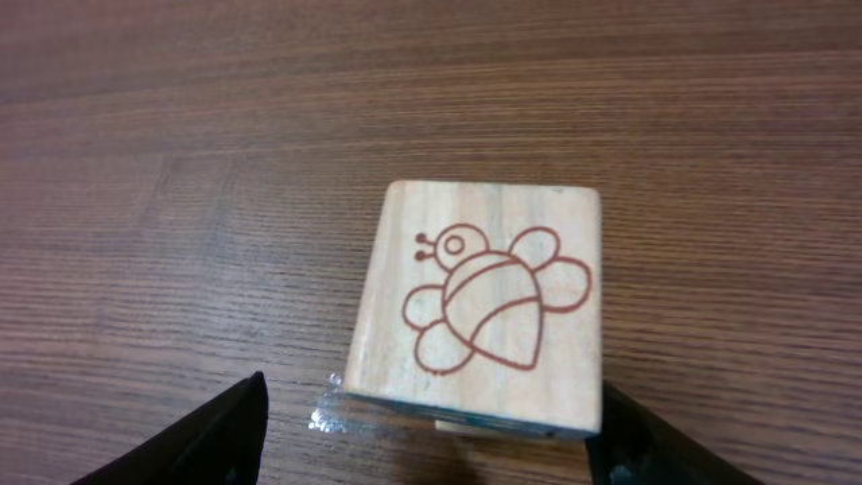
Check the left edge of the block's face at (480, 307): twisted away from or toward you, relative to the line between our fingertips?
Away from me.
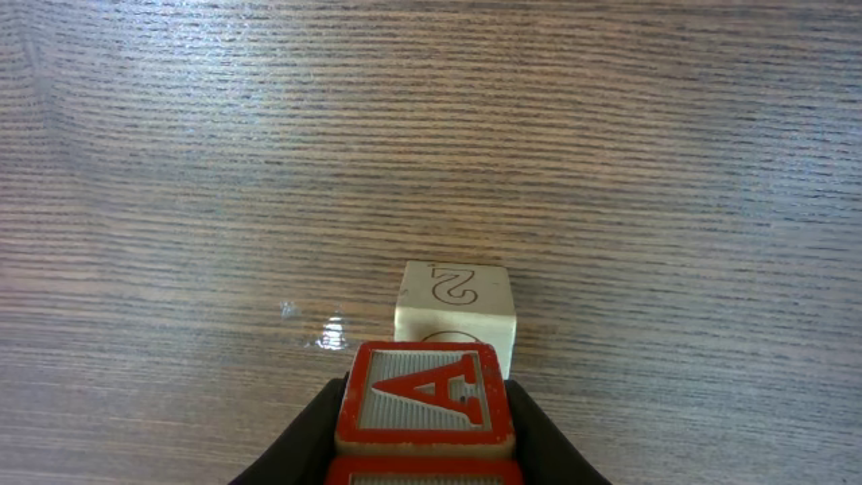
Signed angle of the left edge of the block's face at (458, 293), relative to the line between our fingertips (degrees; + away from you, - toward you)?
-3
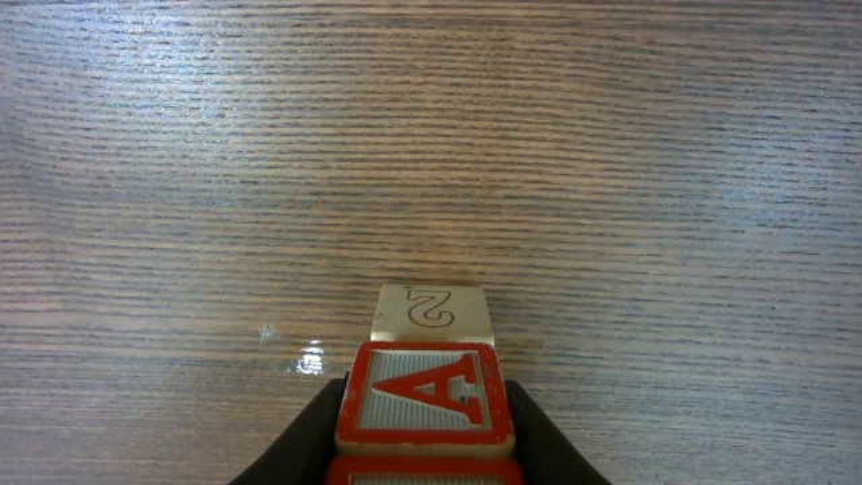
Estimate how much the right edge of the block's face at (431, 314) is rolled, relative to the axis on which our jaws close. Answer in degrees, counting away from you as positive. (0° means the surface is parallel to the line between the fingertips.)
1
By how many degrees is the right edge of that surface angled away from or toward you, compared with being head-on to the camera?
5° away from me.
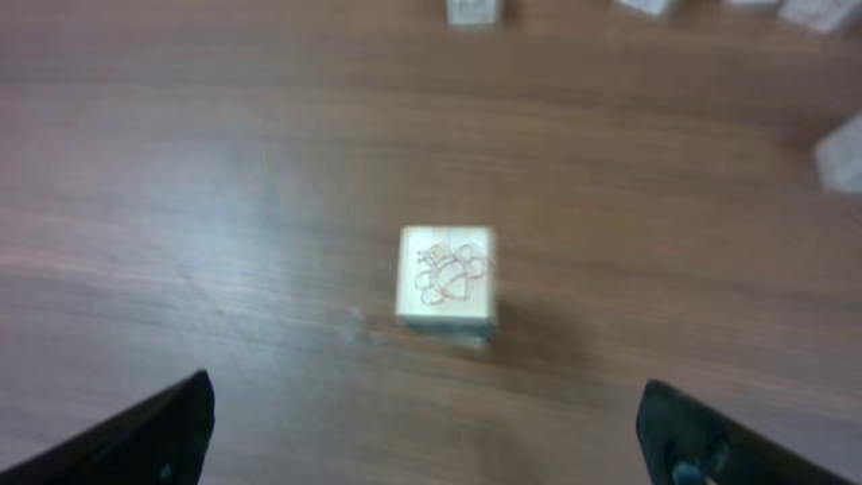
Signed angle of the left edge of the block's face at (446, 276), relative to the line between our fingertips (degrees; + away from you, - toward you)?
8
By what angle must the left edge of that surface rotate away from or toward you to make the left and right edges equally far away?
Turn it 6° toward me.
